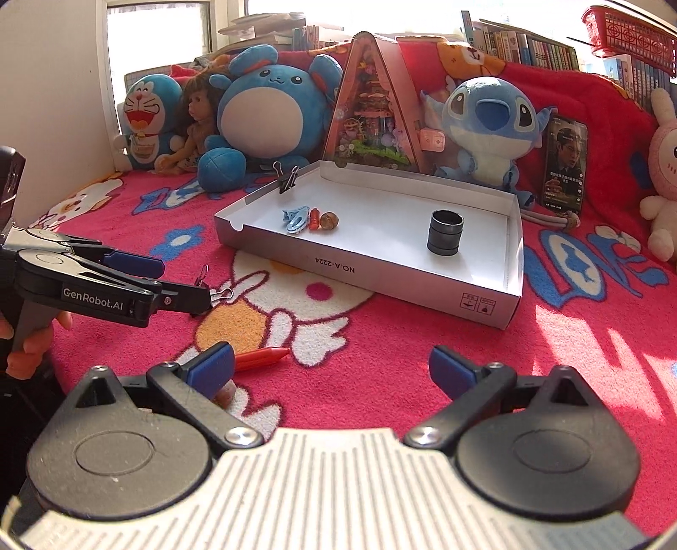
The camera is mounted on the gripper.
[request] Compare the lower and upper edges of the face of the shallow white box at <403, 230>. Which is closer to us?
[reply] the lower edge
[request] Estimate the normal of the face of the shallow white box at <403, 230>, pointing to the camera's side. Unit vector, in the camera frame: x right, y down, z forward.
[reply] (-0.03, -0.79, -0.61)
